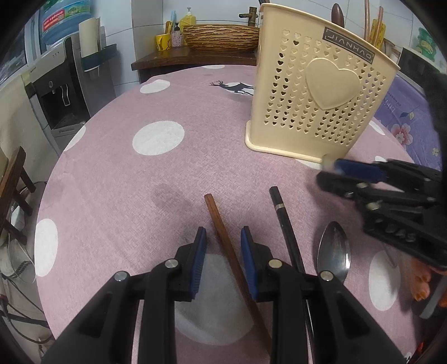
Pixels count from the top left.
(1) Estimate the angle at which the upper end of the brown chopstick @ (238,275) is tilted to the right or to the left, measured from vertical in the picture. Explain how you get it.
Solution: Ends: upper (206,193); lower (273,353)
Result: 23 deg left
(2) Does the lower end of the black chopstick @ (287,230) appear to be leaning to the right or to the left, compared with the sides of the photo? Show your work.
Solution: Ends: lower (300,274); upper (272,186)
Result: right
